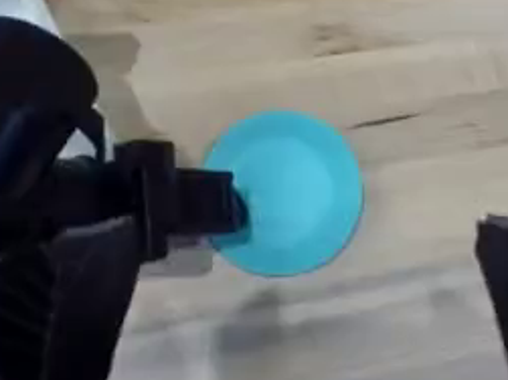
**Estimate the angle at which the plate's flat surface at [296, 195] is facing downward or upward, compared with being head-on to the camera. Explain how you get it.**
Normal (right, down, forward): x=0.03, y=-0.24, z=-0.97
Result: 13° up.

